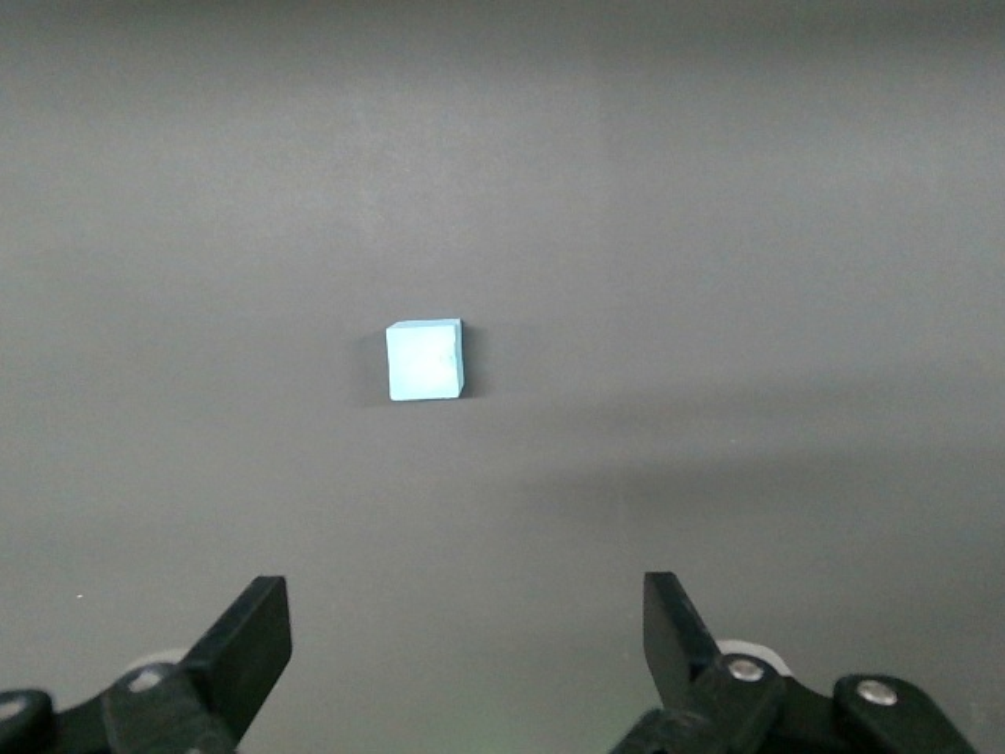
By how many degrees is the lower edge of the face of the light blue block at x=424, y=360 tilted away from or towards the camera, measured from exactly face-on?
away from the camera by 9°

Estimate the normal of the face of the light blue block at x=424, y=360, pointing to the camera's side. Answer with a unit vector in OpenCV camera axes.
x=-0.01, y=0.18, z=-0.98

